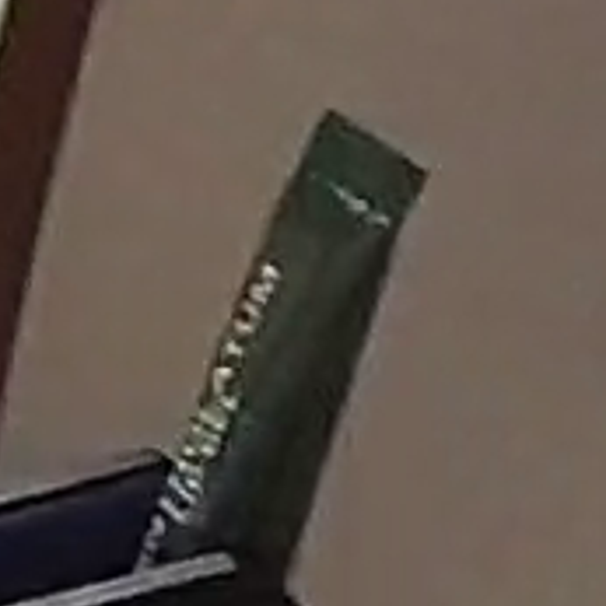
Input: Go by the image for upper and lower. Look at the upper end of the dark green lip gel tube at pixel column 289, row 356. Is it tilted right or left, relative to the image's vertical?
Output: Right
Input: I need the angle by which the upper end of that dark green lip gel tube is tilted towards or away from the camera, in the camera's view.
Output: Towards the camera by 1°
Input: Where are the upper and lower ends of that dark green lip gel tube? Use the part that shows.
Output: column 374, row 128 and column 211, row 587
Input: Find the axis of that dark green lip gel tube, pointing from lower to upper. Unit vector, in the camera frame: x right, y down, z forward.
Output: (0.36, -0.93, 0.00)
